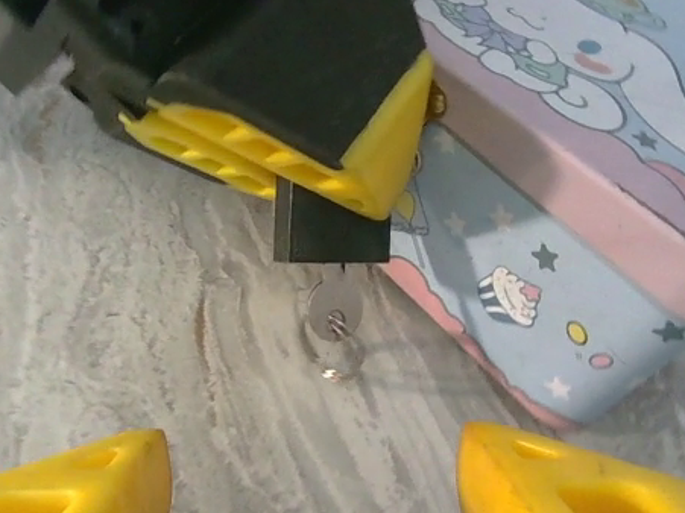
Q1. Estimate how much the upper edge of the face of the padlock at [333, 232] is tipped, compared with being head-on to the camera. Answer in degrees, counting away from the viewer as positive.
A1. -6

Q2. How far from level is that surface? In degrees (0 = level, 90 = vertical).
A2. 46°.

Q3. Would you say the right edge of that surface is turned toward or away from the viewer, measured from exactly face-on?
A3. Away from the viewer.

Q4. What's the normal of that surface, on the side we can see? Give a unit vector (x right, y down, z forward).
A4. x=0.51, y=0.12, z=-0.85

